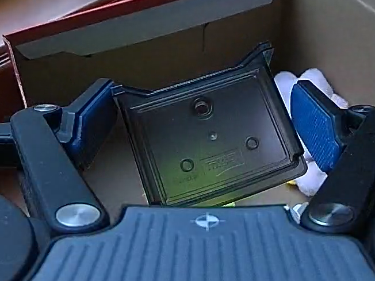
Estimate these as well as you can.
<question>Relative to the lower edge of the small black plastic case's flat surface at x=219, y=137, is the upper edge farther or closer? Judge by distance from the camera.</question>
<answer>Farther.</answer>
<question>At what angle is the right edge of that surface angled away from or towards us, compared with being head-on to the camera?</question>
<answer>0°.</answer>
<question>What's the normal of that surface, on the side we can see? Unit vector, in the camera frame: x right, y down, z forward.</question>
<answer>(-0.07, -0.17, -0.98)</answer>
